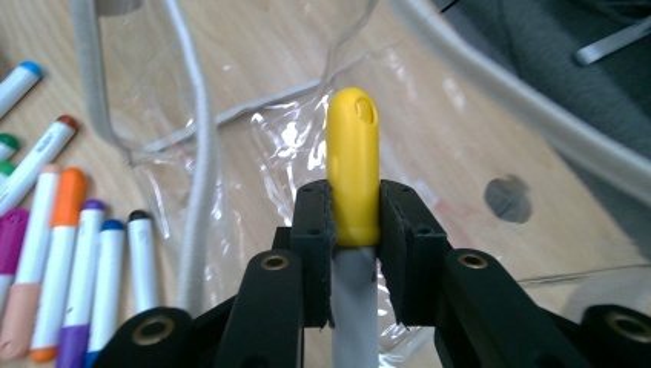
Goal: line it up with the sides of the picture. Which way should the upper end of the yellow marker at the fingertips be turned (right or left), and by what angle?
Turn it right by 2 deg.
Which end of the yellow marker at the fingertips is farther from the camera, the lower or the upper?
Upper.
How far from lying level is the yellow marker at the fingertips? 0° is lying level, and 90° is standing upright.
8 deg.
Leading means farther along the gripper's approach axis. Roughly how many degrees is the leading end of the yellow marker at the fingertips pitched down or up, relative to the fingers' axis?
Up by 60 deg.
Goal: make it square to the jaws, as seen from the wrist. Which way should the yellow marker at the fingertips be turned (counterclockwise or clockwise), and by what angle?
Turn it clockwise by 2 deg.
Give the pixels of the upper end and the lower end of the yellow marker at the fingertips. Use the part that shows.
(351, 88) and (357, 245)
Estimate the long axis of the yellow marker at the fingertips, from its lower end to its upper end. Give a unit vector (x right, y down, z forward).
(-0.02, -0.98, 0.20)
